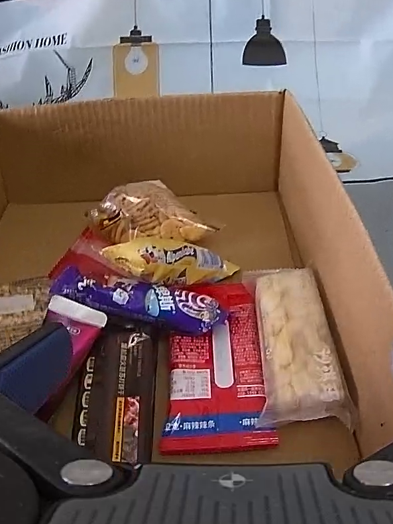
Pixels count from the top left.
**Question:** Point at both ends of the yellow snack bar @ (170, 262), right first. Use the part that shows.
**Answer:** (238, 271) and (102, 252)

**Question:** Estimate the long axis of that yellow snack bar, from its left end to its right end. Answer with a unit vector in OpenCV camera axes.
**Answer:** [0.70, 0.10, 0.70]

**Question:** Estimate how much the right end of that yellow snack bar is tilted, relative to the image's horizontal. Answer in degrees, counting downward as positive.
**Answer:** 8

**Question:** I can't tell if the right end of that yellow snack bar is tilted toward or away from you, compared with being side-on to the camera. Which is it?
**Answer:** away

